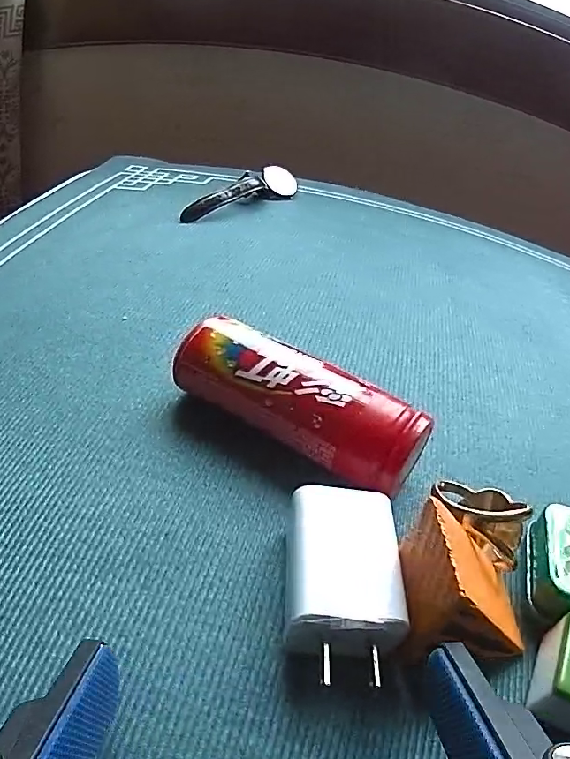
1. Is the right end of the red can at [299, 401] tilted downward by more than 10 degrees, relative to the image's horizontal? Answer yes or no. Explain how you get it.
Ends: right [414, 465]; left [181, 340]
Result: Yes.
